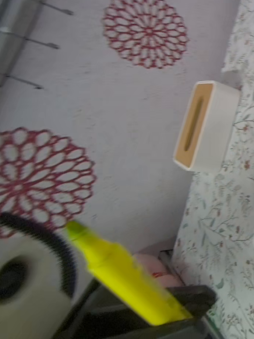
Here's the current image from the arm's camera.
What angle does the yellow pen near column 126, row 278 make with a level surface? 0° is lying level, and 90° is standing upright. 46°
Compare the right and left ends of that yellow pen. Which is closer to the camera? left
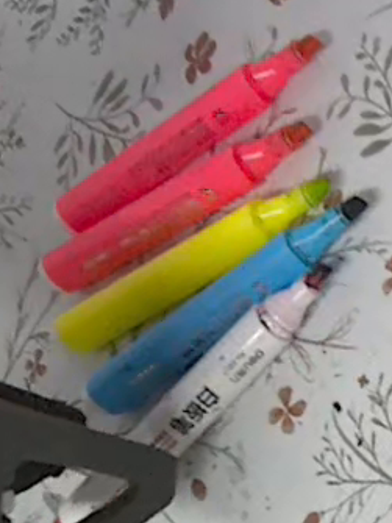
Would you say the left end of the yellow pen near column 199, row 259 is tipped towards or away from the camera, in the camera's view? away
